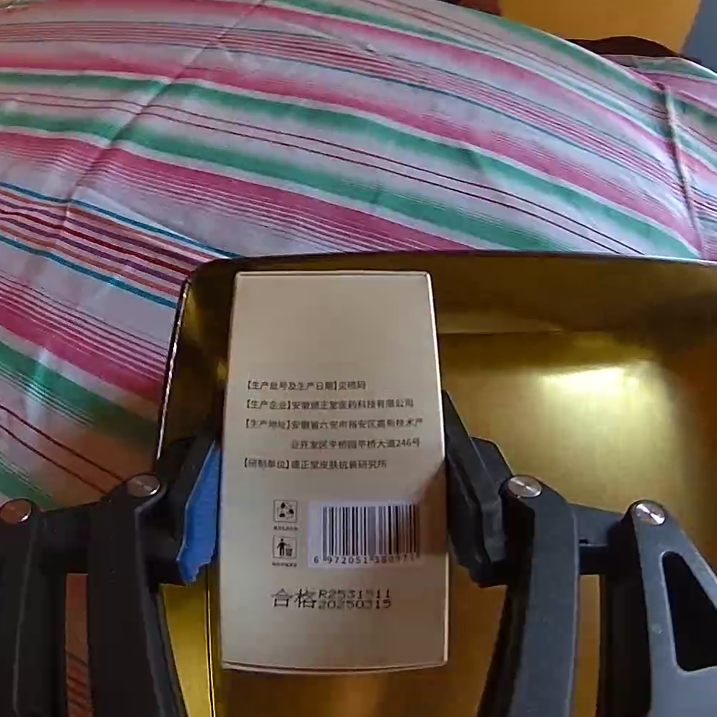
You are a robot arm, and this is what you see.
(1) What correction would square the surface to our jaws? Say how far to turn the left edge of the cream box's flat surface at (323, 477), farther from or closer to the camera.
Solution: turn it closer to the camera by 3 degrees
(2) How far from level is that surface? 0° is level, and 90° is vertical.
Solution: 6 degrees
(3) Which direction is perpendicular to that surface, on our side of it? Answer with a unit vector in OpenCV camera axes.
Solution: (0.02, -0.34, -0.94)
